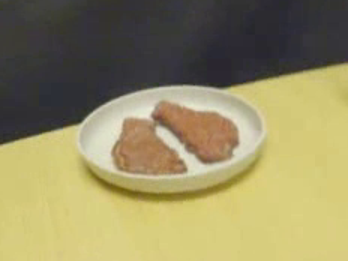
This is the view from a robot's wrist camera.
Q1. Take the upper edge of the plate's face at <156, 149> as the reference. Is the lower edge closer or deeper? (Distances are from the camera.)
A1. closer

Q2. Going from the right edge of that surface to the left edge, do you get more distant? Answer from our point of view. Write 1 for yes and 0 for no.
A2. 1

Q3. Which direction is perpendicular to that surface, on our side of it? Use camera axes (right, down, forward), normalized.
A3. (-0.13, -0.83, -0.54)

